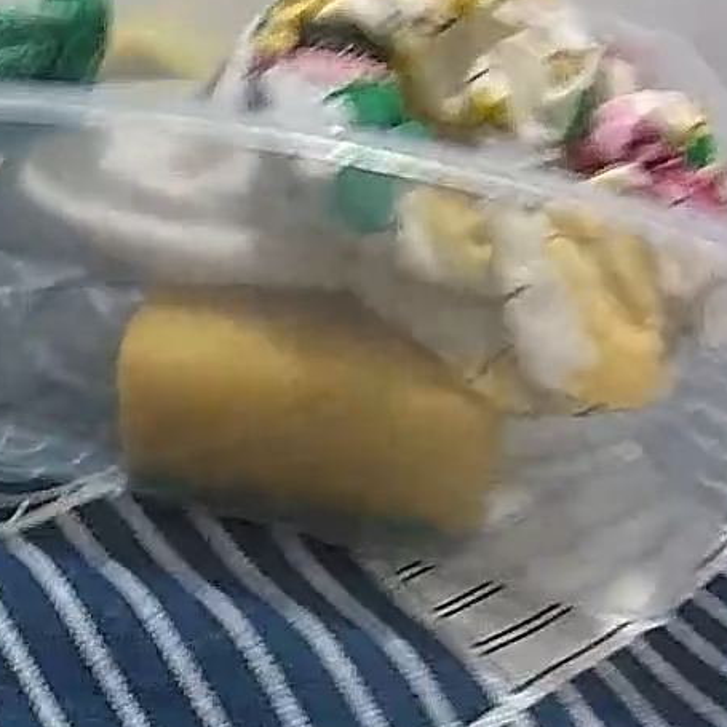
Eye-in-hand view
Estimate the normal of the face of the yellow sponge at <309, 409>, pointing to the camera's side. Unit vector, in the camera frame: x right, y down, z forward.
x=-0.14, y=0.54, z=-0.83
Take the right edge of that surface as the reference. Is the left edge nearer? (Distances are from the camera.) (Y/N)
N
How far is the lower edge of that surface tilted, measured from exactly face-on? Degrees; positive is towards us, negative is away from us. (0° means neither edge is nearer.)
-36
